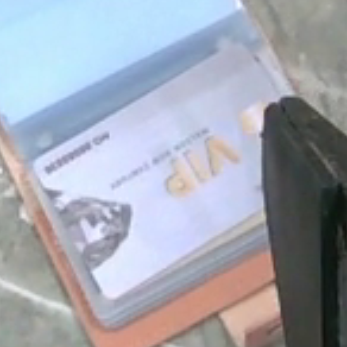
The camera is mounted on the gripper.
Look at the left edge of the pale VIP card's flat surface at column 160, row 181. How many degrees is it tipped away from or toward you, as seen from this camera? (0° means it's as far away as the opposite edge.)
2 degrees away
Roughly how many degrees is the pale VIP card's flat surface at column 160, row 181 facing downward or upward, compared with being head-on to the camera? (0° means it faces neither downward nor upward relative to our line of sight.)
7 degrees up
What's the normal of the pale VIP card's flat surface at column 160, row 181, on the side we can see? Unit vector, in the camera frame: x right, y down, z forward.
x=-0.01, y=-0.12, z=-0.99
